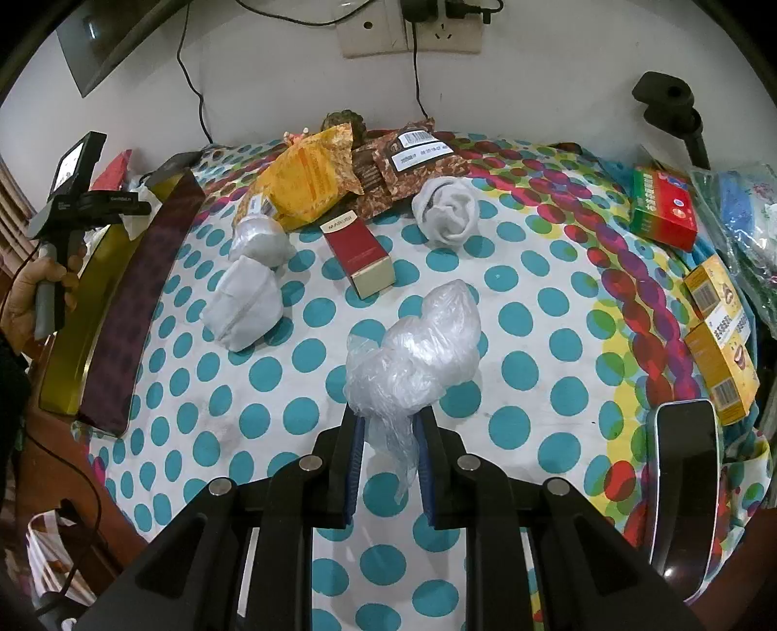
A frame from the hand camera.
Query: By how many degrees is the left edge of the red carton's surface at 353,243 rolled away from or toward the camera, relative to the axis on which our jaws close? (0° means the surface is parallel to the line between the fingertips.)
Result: away by 10°
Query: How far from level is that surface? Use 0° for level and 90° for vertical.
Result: 2°
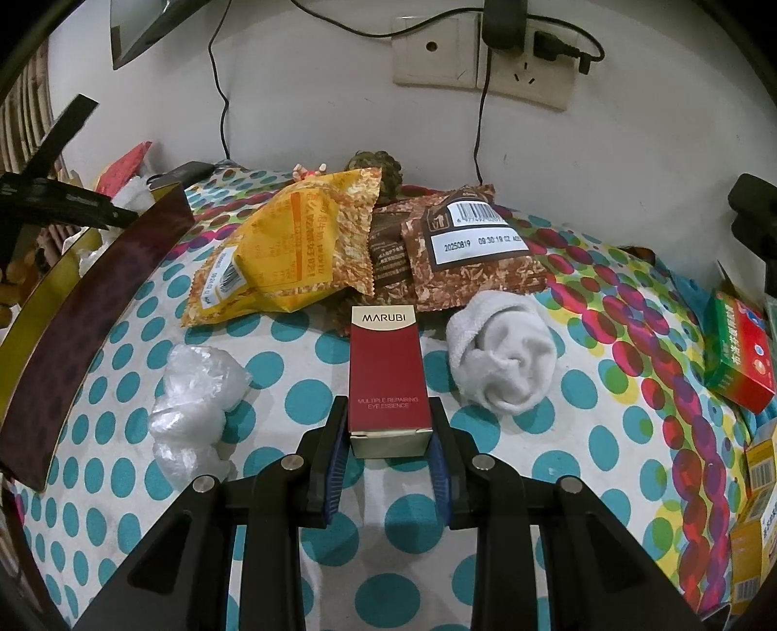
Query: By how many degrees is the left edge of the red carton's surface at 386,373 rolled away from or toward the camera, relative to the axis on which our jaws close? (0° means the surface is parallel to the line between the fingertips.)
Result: away by 3°
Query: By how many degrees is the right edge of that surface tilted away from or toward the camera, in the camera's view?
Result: toward by 3°
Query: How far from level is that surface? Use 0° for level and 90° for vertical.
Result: 1°
